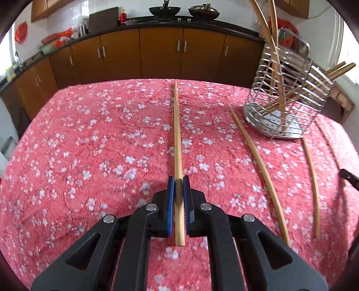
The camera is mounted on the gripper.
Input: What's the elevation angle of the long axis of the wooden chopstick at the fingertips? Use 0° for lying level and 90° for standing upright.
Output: 0°
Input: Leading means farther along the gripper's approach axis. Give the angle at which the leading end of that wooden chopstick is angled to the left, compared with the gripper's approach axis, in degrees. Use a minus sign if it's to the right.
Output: 2
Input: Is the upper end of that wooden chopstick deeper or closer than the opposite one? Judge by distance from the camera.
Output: Deeper
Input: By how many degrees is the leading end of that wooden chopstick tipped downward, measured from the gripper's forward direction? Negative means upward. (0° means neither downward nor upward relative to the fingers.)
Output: -36
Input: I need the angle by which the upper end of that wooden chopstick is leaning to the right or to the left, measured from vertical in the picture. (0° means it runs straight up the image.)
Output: 2° left
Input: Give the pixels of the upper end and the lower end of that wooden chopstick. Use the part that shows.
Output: <175, 81> and <180, 245>
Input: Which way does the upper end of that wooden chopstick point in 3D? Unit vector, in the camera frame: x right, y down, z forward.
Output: (-0.03, -0.78, 0.62)
